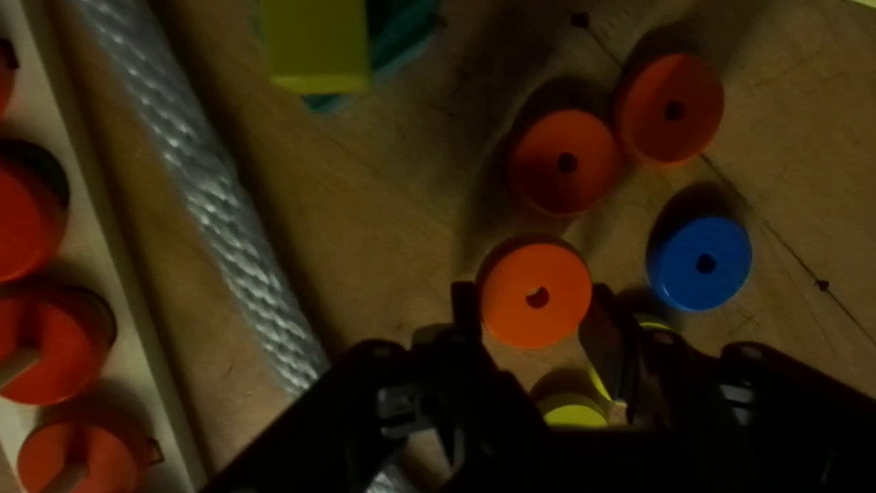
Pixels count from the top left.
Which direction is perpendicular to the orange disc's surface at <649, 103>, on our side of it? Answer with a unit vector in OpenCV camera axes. x=0.05, y=0.24, z=-0.97
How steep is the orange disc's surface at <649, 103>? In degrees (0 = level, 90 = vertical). 3°
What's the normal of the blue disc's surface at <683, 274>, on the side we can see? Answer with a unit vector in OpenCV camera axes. x=0.06, y=0.21, z=-0.97
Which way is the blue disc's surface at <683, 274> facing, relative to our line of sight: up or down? down
